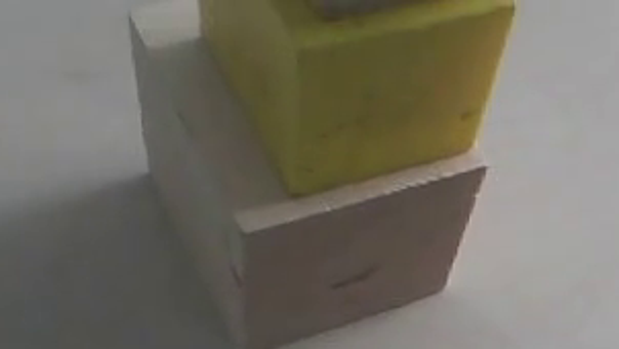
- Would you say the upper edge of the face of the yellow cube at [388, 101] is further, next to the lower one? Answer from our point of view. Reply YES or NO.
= NO
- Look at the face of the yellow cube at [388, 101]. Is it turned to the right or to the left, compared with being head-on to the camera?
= to the right
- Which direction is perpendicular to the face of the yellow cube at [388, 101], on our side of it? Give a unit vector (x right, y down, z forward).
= x=0.37, y=0.76, z=-0.54
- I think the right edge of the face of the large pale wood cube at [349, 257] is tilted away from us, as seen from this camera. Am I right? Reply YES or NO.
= YES
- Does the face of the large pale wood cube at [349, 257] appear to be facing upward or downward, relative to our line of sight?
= downward
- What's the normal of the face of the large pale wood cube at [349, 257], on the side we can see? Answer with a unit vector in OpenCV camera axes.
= x=0.40, y=0.76, z=-0.51
